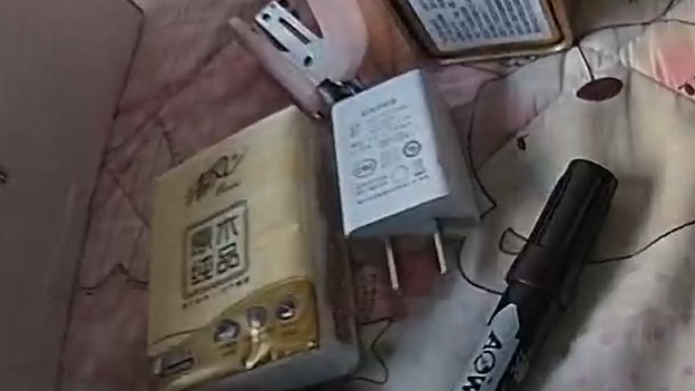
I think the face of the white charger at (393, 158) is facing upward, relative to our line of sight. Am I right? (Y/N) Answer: Y
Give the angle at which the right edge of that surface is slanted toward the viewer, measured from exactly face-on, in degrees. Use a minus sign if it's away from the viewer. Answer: 30
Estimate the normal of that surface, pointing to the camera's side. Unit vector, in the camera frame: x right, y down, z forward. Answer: [-0.49, -0.43, -0.75]
